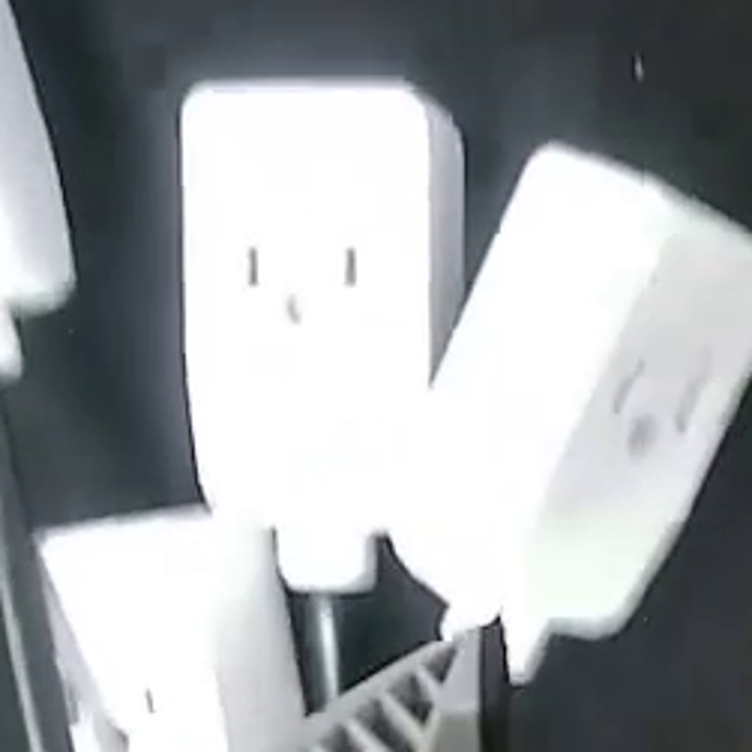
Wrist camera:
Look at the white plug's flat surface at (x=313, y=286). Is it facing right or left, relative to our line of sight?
Left.

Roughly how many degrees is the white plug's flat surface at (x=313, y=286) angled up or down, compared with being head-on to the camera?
0°.

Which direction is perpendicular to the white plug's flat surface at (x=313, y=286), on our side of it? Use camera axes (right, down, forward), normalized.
x=-0.27, y=0.07, z=-0.96

